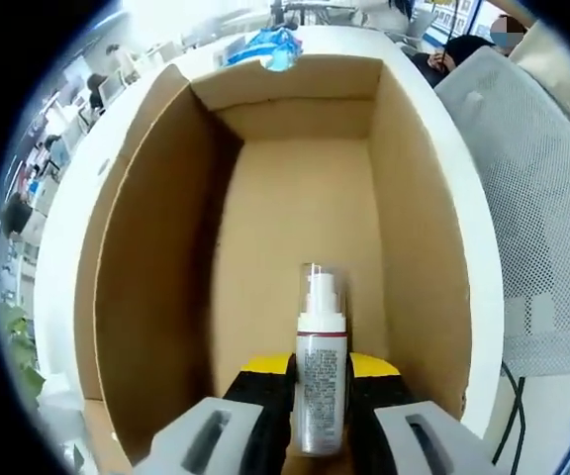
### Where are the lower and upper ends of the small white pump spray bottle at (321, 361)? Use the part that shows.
(318, 456) and (324, 264)

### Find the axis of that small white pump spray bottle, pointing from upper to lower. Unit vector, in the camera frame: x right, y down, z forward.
[-0.11, 0.87, -0.48]

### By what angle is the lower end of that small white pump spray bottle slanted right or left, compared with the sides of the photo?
Left by 2 degrees

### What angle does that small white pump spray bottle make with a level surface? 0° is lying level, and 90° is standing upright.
9 degrees

